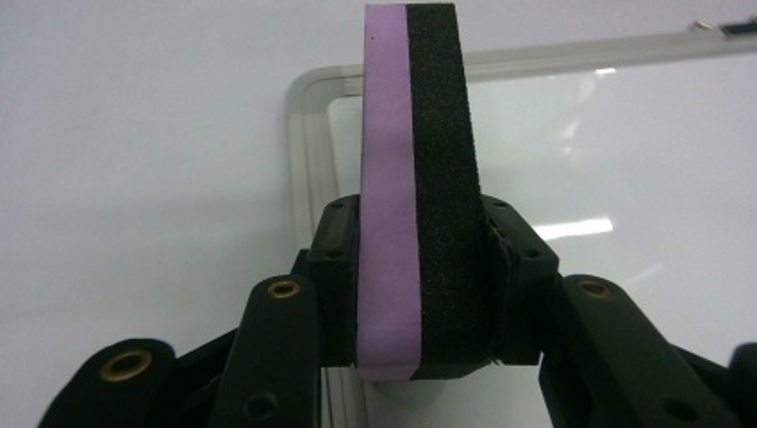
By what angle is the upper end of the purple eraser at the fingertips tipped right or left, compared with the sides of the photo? 0 degrees
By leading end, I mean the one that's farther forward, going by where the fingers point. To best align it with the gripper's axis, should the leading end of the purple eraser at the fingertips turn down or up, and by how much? turn it 52 degrees down
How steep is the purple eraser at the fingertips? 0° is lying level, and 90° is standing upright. 6 degrees
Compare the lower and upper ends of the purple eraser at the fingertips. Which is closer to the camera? lower
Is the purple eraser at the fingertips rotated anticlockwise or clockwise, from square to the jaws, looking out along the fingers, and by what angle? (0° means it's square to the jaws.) 0 degrees
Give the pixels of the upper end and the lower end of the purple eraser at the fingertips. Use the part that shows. (387, 6) and (388, 380)
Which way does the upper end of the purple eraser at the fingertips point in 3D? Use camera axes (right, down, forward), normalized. (0.01, -0.94, 0.35)
